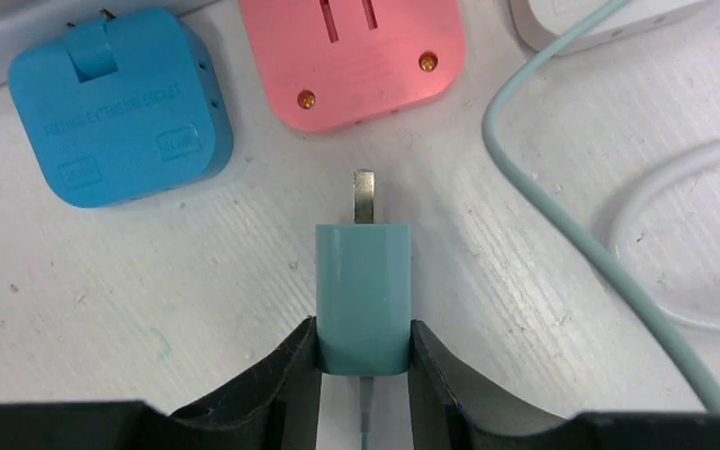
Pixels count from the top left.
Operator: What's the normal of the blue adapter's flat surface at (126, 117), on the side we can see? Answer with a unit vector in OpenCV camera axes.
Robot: (-0.10, 0.03, -0.99)
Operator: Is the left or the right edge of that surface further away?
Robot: Left
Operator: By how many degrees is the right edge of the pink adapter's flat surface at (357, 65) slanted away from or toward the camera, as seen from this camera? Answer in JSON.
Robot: {"direction": "toward", "degrees": 5}
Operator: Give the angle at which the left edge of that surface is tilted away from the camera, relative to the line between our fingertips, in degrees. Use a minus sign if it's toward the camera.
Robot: 3
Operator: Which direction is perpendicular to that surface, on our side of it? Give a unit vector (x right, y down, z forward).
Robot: (-0.08, 0.05, -1.00)
